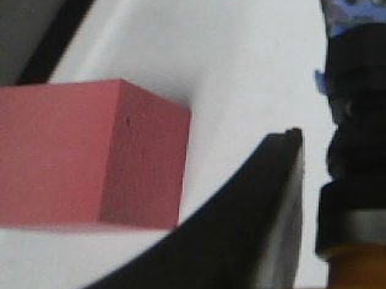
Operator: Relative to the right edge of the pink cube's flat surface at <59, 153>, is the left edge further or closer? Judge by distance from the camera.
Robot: further
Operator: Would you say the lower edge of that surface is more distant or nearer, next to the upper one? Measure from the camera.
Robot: nearer
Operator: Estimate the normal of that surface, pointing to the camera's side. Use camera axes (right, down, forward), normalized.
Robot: [-0.47, -0.20, -0.86]
